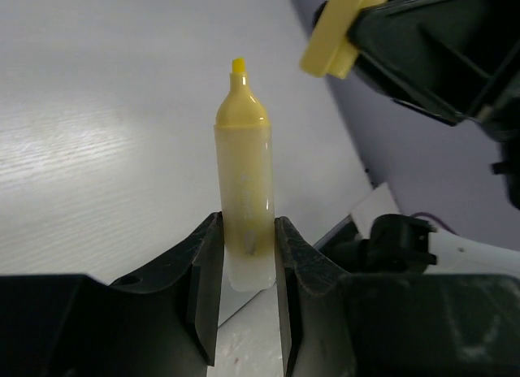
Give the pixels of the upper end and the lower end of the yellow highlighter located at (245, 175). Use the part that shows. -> (236, 58) and (253, 290)
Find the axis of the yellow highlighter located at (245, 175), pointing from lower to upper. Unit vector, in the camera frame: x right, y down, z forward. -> [-0.06, -0.96, -0.26]
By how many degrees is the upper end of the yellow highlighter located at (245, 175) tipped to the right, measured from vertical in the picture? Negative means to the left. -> -4
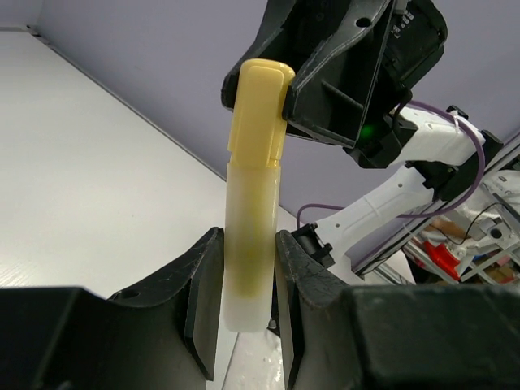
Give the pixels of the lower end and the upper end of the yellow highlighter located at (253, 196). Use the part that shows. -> (244, 332) and (262, 59)
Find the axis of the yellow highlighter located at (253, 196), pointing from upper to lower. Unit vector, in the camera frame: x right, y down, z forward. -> [-0.07, 0.99, 0.15]
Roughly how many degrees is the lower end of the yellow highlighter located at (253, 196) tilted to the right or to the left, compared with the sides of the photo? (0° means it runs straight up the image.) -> 4 degrees left.
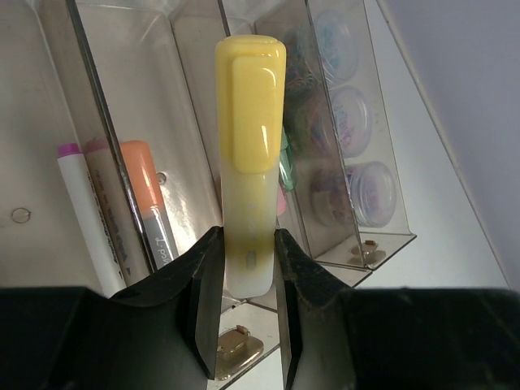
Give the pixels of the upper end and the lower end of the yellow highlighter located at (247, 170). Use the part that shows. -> (246, 35) and (249, 297)
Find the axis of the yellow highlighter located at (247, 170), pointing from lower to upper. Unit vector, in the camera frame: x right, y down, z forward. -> [0.01, -0.86, -0.51]
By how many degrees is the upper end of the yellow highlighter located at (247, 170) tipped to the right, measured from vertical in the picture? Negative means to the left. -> -1
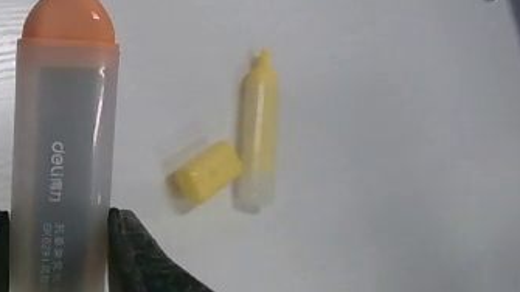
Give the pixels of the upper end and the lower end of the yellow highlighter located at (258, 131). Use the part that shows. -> (261, 50) and (254, 212)
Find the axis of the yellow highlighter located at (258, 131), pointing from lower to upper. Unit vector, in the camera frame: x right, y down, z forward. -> [0.03, -0.95, 0.33]
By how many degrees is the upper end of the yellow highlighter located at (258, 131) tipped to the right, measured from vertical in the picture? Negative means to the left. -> 2
